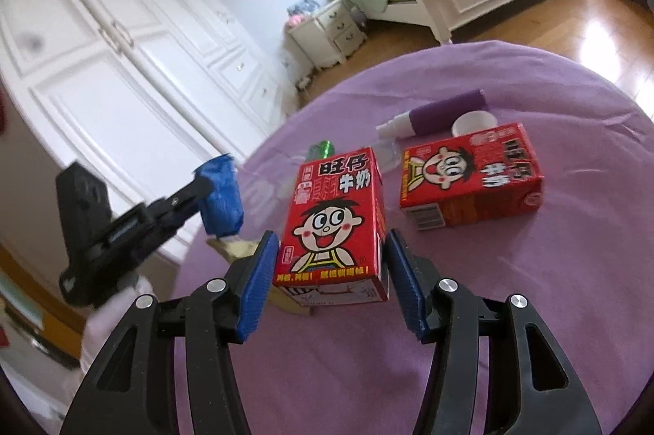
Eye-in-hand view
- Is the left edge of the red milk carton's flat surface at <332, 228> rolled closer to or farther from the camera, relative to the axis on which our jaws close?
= farther
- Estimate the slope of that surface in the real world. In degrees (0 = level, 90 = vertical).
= 14°
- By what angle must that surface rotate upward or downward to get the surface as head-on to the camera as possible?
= turn it down by 34°
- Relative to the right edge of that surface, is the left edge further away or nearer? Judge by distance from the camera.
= further away
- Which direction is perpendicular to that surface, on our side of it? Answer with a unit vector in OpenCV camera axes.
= (-0.35, -0.57, -0.75)
